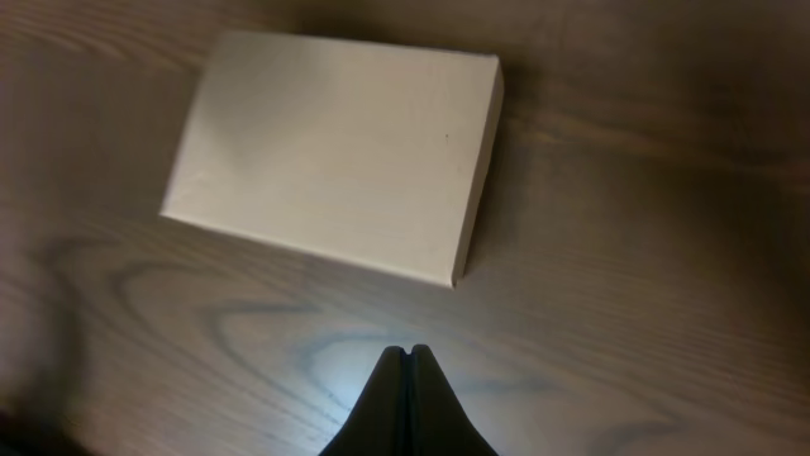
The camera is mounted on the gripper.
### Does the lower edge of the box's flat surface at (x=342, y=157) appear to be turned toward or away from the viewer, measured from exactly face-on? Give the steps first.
Normal (right, down, forward): [-0.20, -0.13, -0.97]
Result: Toward the viewer.

